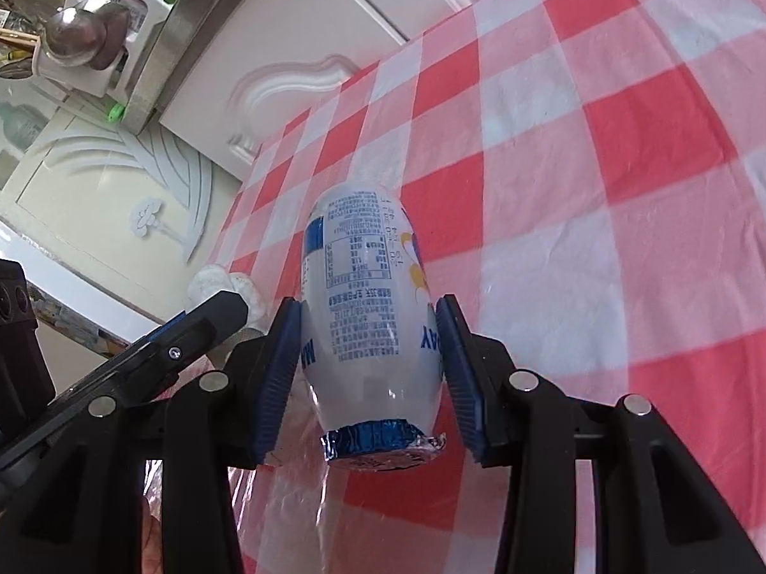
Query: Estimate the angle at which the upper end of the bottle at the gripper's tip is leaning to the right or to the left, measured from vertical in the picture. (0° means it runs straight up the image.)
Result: 4 deg left
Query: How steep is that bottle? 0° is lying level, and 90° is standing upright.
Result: 6 deg
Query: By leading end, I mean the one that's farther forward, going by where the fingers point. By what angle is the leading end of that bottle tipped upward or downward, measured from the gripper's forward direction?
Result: 35 deg up
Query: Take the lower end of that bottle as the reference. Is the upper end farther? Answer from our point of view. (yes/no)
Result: yes
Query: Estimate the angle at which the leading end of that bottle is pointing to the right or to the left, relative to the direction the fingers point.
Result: 5 deg left
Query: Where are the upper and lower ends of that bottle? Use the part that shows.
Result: (355, 182) and (374, 470)
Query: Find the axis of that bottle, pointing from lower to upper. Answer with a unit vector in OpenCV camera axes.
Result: x=-0.08, y=-0.88, z=0.48
